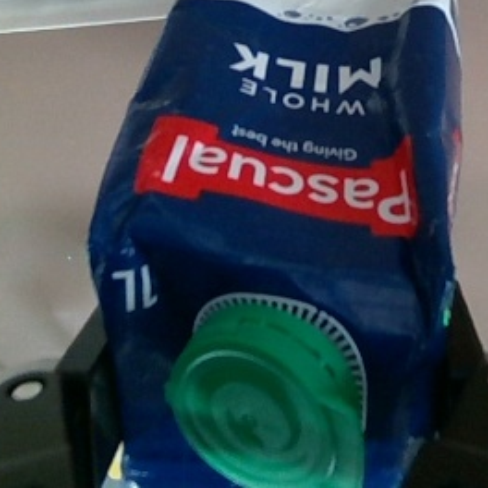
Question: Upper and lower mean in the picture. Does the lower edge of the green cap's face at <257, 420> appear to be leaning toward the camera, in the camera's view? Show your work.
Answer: Normal (right, down, forward): (-0.34, 0.54, -0.77)
Result: No.

